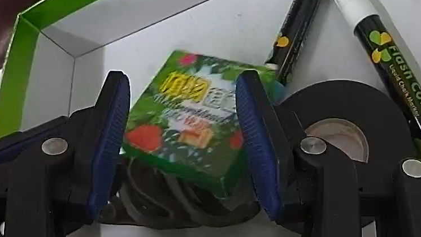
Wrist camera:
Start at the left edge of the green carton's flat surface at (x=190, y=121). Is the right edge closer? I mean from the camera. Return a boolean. True
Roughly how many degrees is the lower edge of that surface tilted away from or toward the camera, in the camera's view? 30 degrees toward
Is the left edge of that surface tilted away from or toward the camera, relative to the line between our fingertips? Away
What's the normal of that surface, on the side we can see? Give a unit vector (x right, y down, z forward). (-0.28, -0.48, -0.83)
